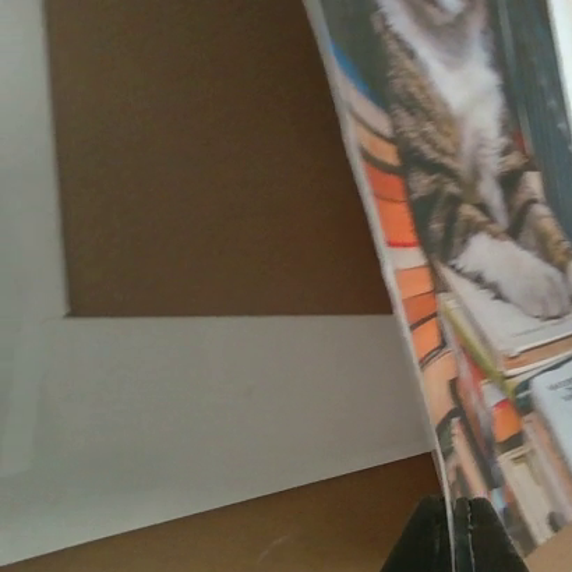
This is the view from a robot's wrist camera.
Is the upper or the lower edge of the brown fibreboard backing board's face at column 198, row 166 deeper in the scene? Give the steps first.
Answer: Normal (right, down, forward): x=0.50, y=-0.17, z=-0.85
Result: upper
